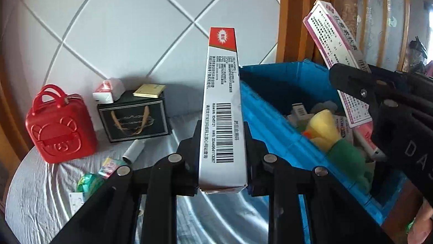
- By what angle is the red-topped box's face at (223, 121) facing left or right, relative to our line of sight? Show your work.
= Normal (right, down, forward): [0.01, -0.48, -0.88]
Result: Right by 3 degrees
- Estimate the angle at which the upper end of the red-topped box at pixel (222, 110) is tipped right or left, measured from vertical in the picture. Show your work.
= Ends: upper (222, 27); lower (222, 193)
Result: 0 degrees
